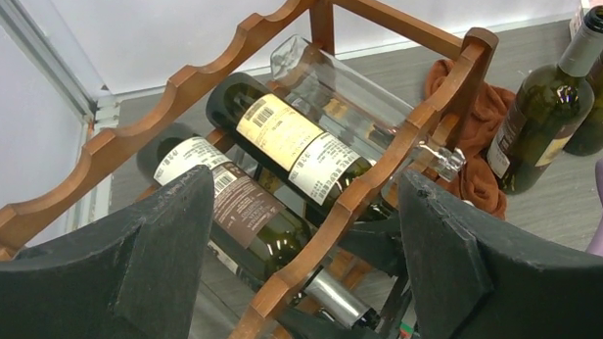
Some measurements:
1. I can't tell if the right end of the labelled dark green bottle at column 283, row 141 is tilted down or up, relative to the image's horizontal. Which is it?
Down
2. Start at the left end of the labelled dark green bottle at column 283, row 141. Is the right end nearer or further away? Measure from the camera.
Nearer
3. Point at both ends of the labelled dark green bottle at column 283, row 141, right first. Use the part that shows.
column 350, row 195 and column 216, row 86
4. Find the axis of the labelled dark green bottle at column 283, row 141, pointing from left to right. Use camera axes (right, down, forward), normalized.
(0.73, 0.60, -0.31)
